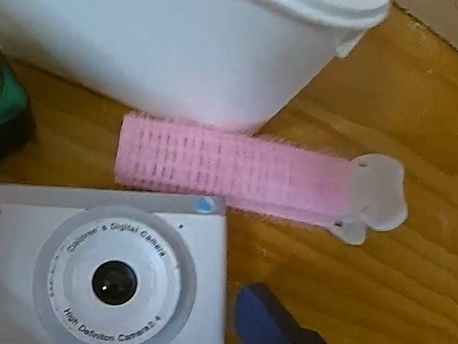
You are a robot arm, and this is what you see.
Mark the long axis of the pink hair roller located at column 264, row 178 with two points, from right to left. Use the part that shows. column 407, row 214 and column 118, row 145
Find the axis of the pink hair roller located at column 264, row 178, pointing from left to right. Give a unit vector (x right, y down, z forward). (0.95, 0.21, 0.21)
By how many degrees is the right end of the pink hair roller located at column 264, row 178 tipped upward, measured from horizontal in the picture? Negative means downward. -13
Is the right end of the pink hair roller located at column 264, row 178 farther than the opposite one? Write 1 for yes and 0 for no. 1
